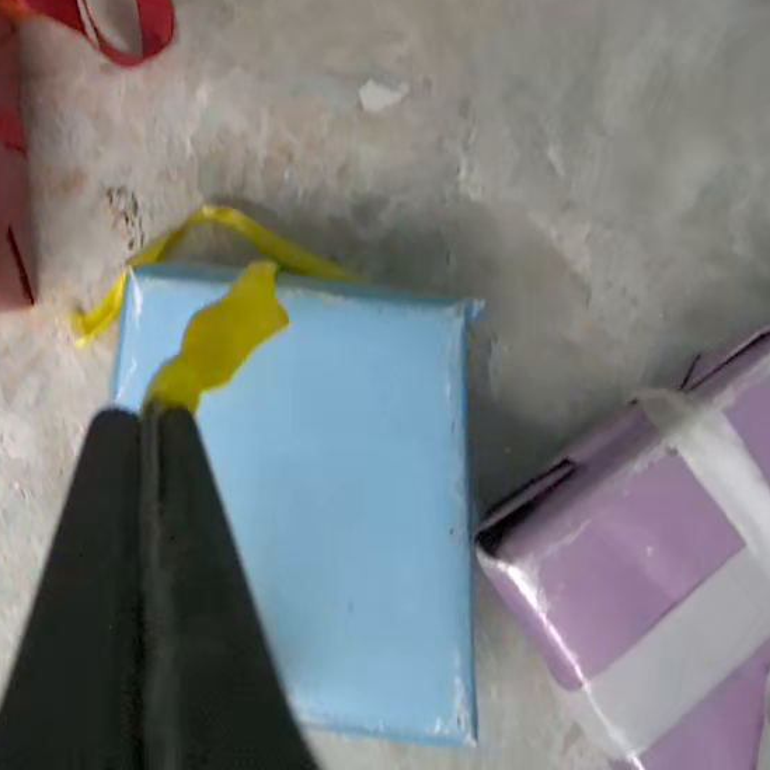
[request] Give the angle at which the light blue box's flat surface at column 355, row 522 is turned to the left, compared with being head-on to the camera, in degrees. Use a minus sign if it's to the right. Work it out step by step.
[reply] Normal (right, down, forward): x=0.07, y=-0.03, z=-1.00
Result: -2
